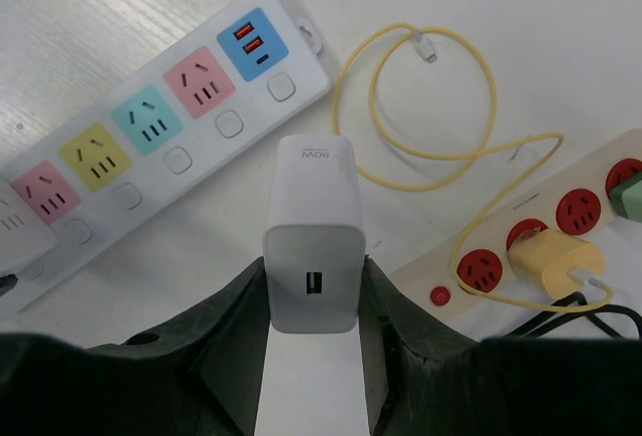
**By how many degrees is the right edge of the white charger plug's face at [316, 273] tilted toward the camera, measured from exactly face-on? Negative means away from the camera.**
-1

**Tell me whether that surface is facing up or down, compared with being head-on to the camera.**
Down.

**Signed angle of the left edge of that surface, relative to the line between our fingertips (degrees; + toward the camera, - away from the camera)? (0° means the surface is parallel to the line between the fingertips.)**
3

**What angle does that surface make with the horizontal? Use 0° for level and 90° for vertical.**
24°.

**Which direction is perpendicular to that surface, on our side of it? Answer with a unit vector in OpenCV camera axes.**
(0.02, 0.59, -0.81)

